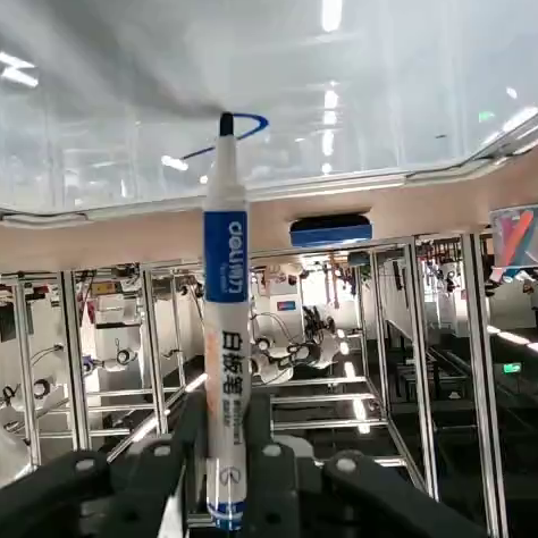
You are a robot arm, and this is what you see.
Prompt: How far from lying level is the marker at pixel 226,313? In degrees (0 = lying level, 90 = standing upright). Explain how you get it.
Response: Ends: upper 225,112; lower 227,529
Axis, lower to upper (right, down, forward): [0.01, -1.00, -0.10]
Up: [0.10, 1.00, -0.02]
Result: 81°

